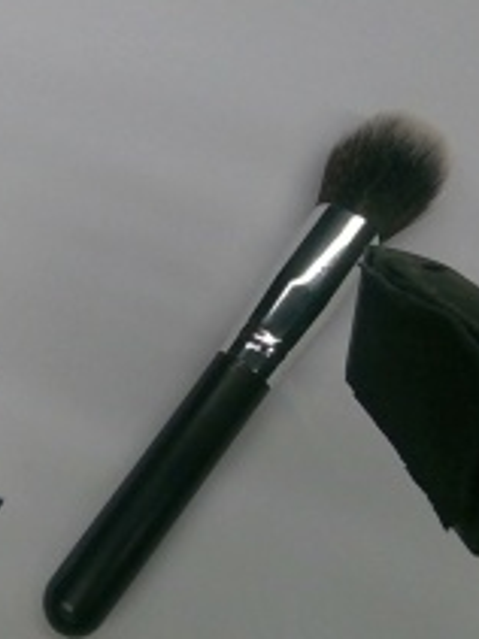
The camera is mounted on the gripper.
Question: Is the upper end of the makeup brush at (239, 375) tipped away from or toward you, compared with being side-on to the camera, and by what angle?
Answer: 9° away

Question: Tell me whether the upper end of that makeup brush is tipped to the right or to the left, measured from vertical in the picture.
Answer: right

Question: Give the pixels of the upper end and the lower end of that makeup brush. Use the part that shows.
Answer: (420, 123) and (55, 628)

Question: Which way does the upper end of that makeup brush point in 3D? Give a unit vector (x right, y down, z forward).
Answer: [0.57, -0.79, 0.20]

